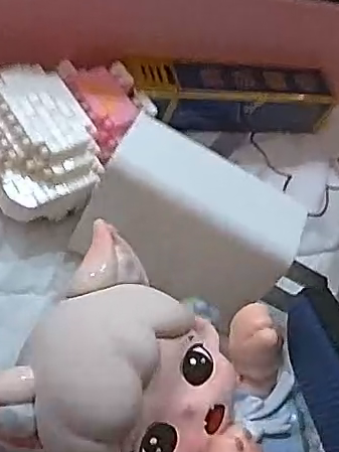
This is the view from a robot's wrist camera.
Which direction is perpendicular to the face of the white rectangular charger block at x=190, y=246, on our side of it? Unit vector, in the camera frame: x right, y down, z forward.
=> [-0.24, 0.53, -0.81]
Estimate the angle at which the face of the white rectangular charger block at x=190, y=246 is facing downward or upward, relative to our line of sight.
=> 35° downward
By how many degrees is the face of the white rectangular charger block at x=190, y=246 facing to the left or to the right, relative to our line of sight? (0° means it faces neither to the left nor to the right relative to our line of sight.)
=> 15° to the left
